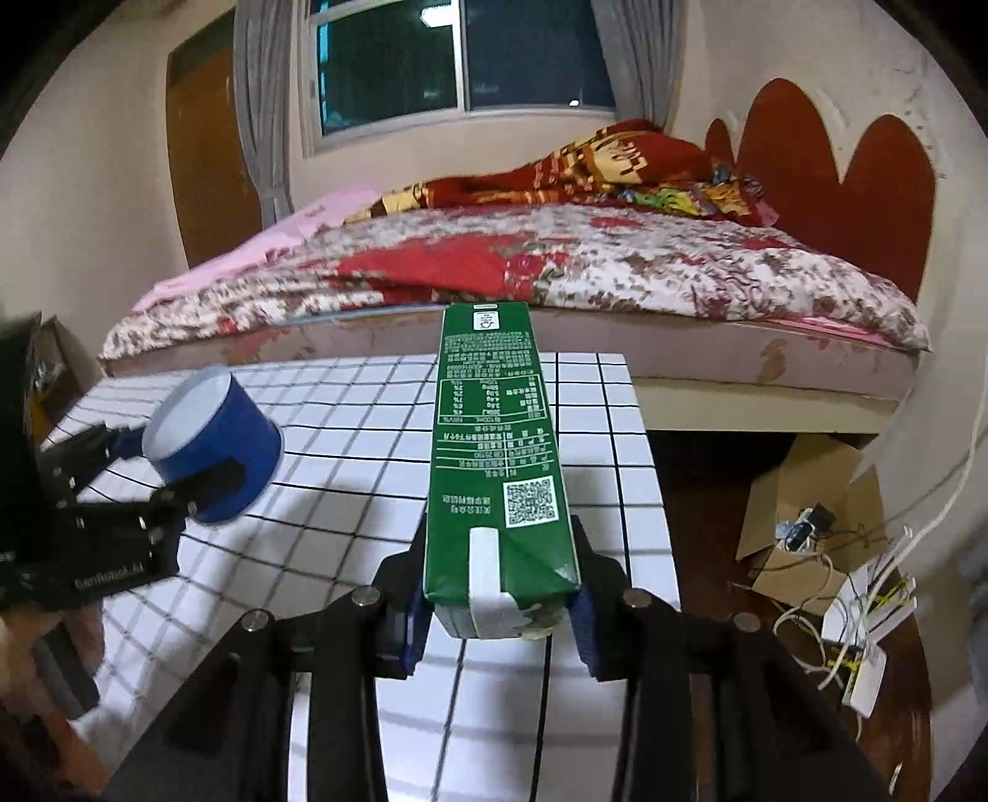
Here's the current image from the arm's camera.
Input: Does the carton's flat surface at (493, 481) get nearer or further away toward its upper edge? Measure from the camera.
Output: further away
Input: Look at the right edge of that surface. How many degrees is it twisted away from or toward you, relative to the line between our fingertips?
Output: 2 deg toward me
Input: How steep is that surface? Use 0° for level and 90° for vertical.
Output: 11 deg
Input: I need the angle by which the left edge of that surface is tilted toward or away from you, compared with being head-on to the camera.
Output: 2 deg away from me
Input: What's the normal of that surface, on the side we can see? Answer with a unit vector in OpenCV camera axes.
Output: [-0.03, -0.70, -0.71]
